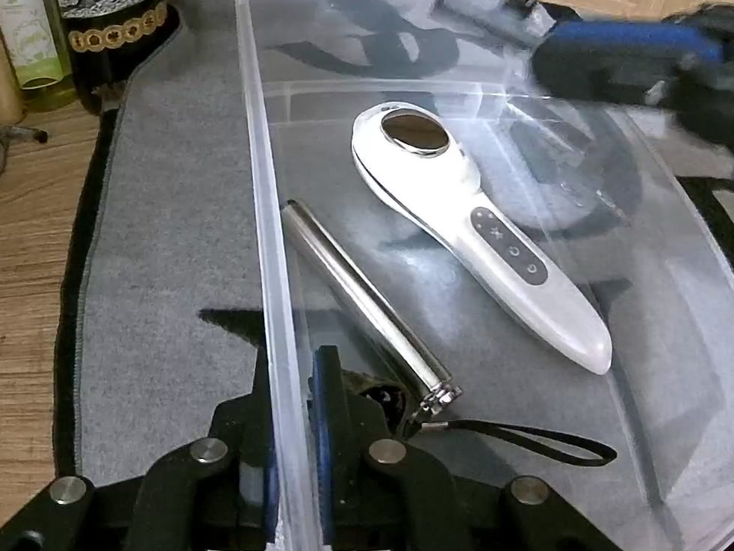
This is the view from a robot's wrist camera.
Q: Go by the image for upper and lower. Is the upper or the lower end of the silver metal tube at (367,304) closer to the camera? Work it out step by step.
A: Ends: lower (451,402); upper (282,206)
Axis, upper to lower (right, down, forward): [0.63, 0.70, -0.34]
Result: lower
